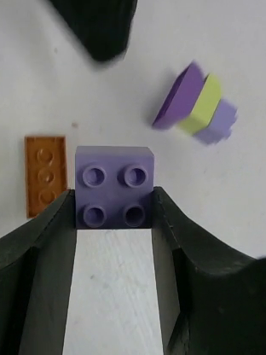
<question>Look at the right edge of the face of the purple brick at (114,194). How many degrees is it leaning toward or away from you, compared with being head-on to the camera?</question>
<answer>6° away</answer>
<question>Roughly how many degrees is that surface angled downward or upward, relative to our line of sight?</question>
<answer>11° down</answer>
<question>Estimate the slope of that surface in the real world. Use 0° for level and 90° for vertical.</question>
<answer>20°</answer>
